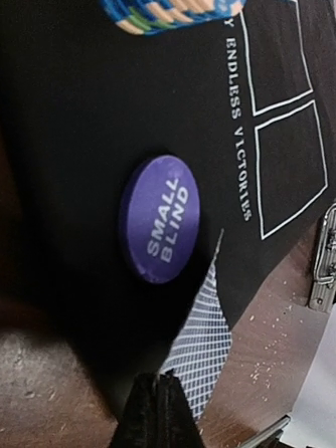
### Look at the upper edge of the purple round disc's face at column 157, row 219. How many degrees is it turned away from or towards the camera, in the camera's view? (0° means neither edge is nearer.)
8 degrees towards the camera

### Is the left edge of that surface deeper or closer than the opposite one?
closer

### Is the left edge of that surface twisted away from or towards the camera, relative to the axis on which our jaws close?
towards the camera

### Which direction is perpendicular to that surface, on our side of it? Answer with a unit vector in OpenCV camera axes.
(0.82, 0.09, -0.56)

